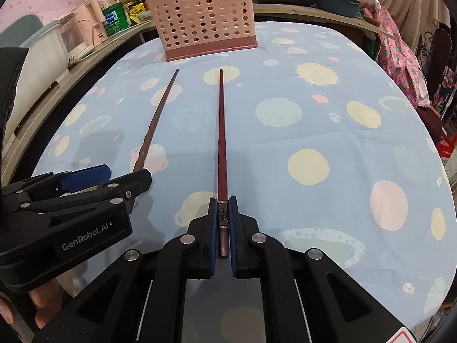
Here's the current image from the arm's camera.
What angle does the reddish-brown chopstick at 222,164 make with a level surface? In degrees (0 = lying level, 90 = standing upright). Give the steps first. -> Ends: upper 220,69; lower 223,258
Axis, lower to upper (right, down, forward): (-0.03, -0.83, 0.56)
Up: (-0.14, -0.52, -0.85)
Result: 3°
